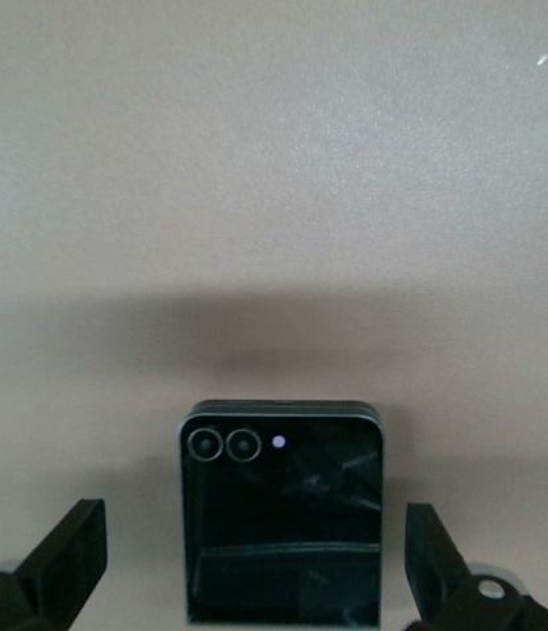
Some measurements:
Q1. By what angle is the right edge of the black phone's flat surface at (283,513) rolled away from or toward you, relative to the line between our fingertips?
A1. 1 degree toward

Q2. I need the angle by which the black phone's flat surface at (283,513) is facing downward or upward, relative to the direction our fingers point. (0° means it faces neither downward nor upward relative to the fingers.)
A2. 4 degrees down

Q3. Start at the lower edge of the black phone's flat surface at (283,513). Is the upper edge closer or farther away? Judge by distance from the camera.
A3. closer

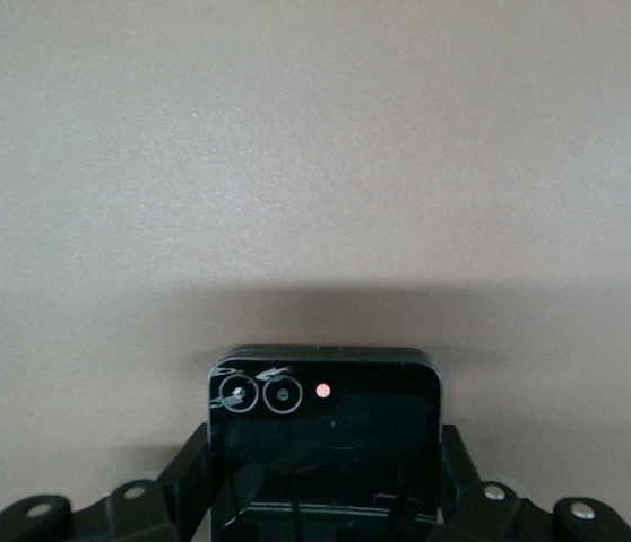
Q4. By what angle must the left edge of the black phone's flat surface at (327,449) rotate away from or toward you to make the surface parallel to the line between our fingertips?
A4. turn it 1 degree away from me

